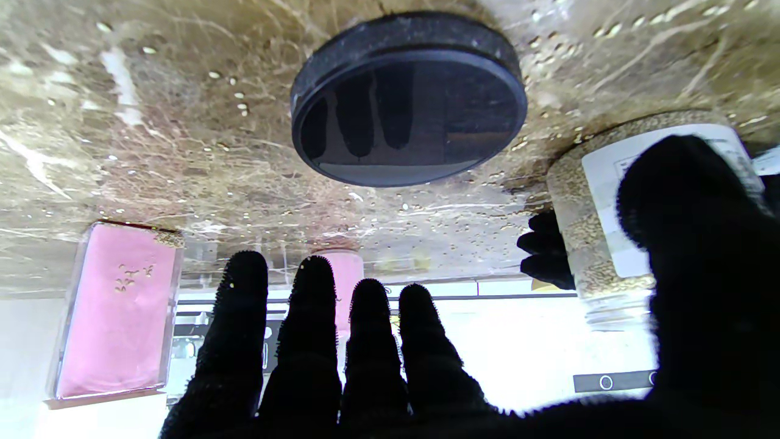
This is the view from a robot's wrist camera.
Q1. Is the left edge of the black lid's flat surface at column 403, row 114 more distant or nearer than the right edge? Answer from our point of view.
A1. Nearer

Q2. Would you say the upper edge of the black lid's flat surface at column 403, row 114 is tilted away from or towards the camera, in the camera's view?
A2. Towards

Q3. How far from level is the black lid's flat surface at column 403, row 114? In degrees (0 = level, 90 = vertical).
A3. 1 degree

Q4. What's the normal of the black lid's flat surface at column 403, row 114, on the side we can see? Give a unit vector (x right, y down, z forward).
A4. [0.09, 0.93, -0.35]

